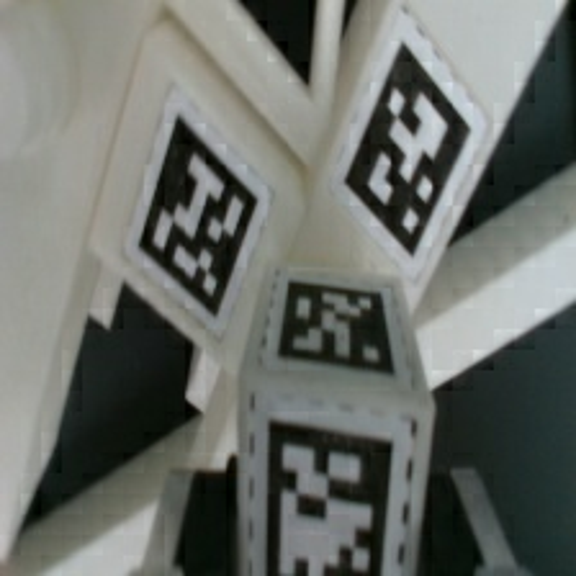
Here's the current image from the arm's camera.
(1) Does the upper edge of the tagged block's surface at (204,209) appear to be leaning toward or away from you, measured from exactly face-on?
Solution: toward me
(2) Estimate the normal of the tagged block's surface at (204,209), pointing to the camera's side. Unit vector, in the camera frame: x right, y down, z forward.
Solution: x=0.05, y=0.44, z=-0.90
